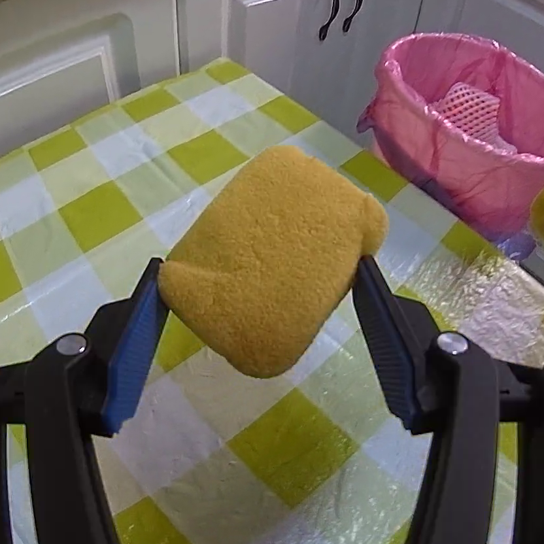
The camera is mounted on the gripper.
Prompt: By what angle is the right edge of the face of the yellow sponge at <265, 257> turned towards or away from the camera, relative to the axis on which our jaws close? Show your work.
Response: Normal (right, down, forward): x=0.02, y=-0.28, z=-0.96
Line between the fingertips: x=1.00, y=0.00, z=0.04
Result: towards the camera by 1 deg

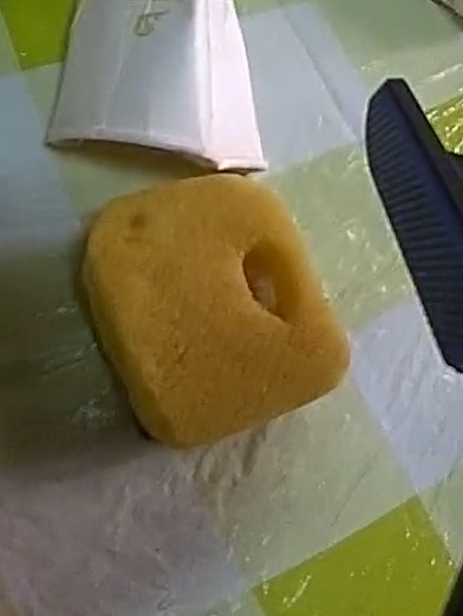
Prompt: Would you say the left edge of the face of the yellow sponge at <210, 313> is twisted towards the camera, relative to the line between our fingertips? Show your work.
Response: Normal (right, down, forward): x=0.25, y=-0.21, z=-0.95
Line between the fingertips: x=1.00, y=-0.02, z=0.09
Result: yes

